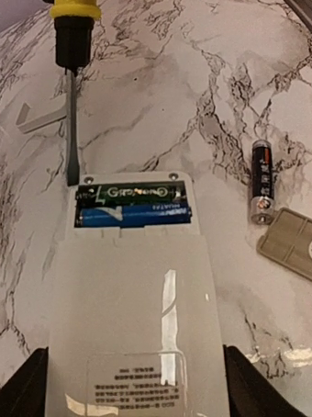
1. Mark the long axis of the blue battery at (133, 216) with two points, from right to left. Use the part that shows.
(190, 212) and (76, 219)
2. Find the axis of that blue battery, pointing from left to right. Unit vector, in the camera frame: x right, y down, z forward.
x=1.00, y=-0.06, z=0.06
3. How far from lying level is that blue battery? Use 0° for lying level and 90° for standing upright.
21 degrees.
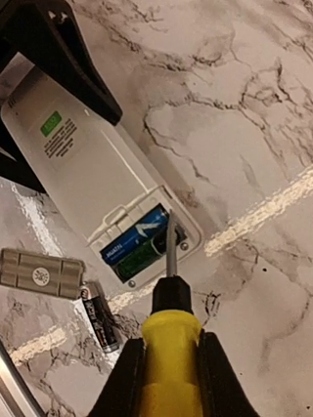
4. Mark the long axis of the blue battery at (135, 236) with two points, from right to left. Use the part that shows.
(167, 212) and (103, 260)
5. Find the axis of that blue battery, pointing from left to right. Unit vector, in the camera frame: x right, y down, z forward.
x=0.75, y=-0.58, z=-0.31
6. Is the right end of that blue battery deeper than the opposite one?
No.
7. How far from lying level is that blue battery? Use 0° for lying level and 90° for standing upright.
18 degrees.
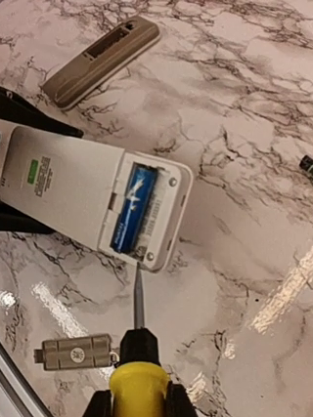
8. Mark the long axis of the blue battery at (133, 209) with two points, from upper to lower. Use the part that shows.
(147, 167) and (120, 252)
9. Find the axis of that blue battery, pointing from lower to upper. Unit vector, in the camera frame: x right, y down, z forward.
x=0.31, y=-0.95, z=-0.07
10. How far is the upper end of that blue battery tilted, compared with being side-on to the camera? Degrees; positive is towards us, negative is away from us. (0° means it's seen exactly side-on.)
5
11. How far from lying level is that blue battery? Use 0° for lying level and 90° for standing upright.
20 degrees.
